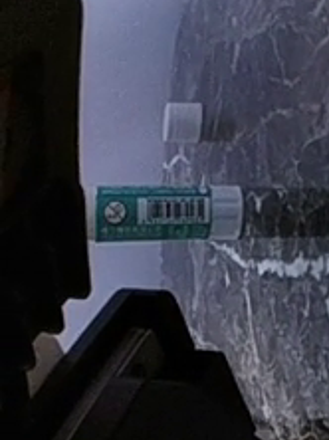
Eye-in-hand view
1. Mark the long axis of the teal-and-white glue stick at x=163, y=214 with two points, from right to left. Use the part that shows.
x=242, y=213 and x=85, y=216
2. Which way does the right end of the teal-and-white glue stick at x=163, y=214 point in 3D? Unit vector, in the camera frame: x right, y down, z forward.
x=0.99, y=-0.01, z=0.12
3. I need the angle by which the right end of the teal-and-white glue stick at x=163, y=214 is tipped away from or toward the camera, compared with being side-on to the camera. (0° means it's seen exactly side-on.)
7 deg away
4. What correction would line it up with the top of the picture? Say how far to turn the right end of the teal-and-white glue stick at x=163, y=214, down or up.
turn it 1 deg down
